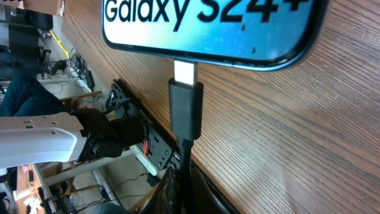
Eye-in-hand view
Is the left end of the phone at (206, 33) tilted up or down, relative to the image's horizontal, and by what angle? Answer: Up by 5°.
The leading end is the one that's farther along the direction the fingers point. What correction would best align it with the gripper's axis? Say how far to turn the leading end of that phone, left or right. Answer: Turn it right by 52°.
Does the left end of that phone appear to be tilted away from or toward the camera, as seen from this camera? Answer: Away.
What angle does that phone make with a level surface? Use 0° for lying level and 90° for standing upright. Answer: 1°.
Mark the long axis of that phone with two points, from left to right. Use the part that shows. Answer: (101, 24) and (317, 44)
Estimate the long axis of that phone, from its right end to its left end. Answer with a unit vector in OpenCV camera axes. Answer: x=-0.79, y=-0.29, z=0.54
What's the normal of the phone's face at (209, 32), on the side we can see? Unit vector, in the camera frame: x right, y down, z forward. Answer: x=-0.60, y=0.15, z=-0.79
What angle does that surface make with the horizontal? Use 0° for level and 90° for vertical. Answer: 2°.
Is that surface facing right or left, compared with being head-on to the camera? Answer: Left.
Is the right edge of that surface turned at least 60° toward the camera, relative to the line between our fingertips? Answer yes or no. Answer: No.
